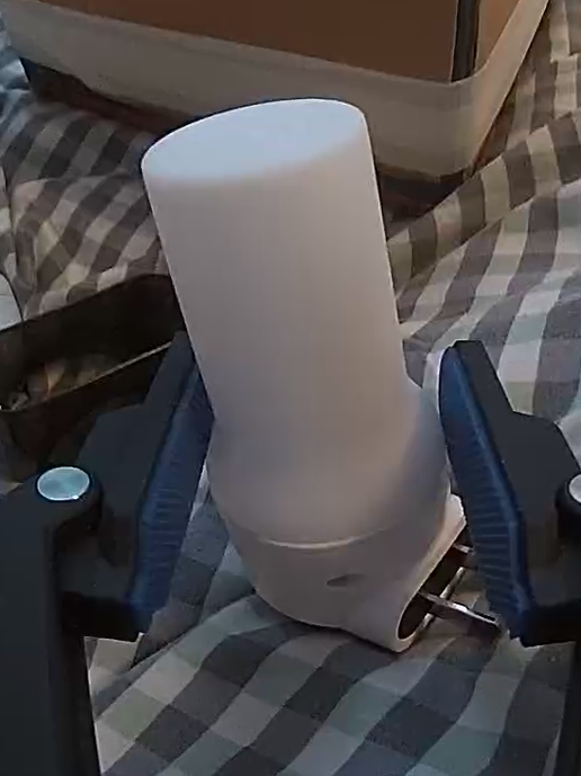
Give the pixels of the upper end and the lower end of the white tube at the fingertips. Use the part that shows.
(241, 108) and (379, 653)

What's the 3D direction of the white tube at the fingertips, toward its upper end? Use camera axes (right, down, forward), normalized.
x=-0.22, y=-0.84, z=-0.50

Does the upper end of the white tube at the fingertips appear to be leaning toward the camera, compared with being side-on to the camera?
yes

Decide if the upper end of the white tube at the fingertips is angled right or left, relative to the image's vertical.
left

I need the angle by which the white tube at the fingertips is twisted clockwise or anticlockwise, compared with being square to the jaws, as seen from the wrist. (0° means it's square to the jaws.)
anticlockwise by 11 degrees

